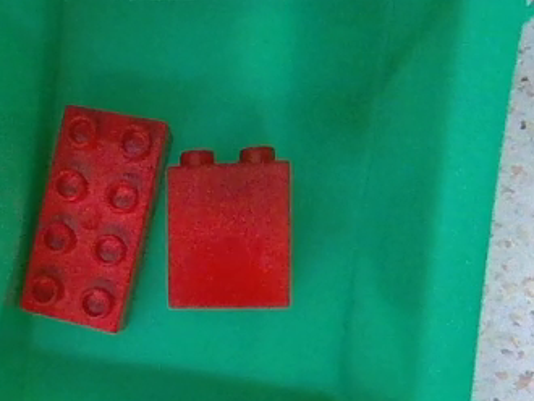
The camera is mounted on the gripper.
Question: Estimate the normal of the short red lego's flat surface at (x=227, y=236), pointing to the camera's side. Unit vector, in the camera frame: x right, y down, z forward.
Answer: (0.08, -0.12, -0.99)

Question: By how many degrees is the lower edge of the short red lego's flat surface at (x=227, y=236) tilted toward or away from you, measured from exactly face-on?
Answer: 4° toward.

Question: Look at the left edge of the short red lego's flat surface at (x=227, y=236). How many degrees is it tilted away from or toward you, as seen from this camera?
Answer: 2° toward.

